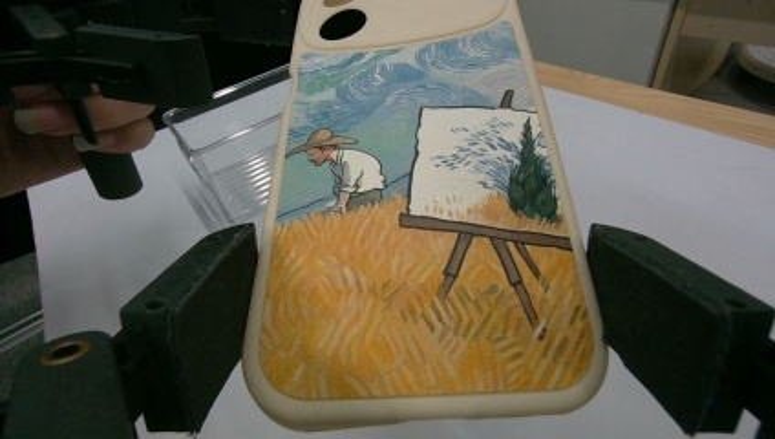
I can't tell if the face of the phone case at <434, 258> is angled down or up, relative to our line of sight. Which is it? Up.
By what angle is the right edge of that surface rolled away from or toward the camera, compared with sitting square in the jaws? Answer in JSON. {"direction": "toward", "degrees": 4}
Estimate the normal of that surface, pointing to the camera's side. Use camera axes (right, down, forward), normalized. x=-0.07, y=-0.39, z=-0.92
